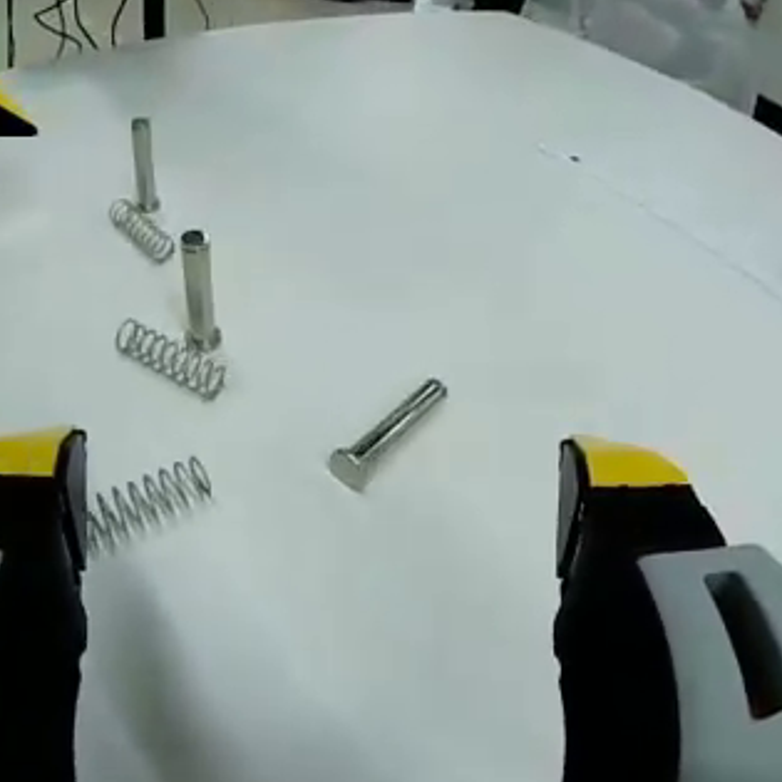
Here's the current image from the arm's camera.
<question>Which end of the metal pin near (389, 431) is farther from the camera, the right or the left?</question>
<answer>The right end.</answer>
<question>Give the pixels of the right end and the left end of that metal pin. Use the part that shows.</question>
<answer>(439, 382) and (336, 478)</answer>
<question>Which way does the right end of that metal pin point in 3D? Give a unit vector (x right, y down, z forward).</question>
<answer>x=0.60, y=-0.54, z=0.58</answer>
